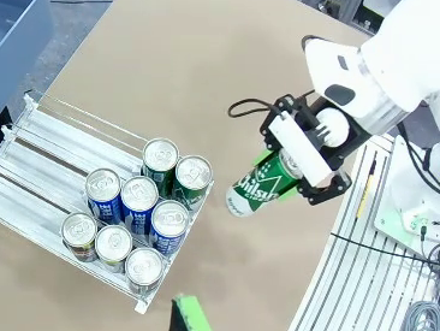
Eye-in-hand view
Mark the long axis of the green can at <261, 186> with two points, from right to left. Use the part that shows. <293, 161> and <229, 210>
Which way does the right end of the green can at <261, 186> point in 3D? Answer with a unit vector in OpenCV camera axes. [0.55, -0.48, -0.68]
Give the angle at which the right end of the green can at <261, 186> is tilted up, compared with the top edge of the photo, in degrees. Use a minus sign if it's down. 37
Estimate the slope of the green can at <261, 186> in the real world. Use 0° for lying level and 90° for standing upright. 64 deg
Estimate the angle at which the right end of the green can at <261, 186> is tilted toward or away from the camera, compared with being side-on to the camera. toward by 41 deg
